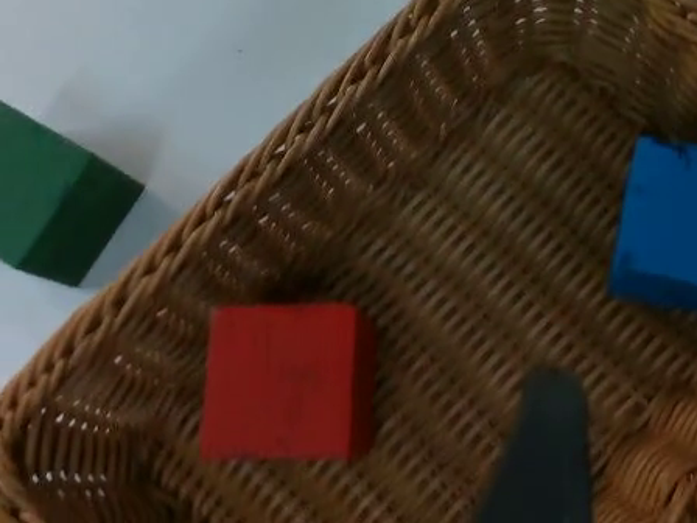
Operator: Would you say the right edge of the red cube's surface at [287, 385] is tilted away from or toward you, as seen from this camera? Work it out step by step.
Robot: Normal (right, down, forward): (-0.18, -0.18, -0.97)
Result: toward
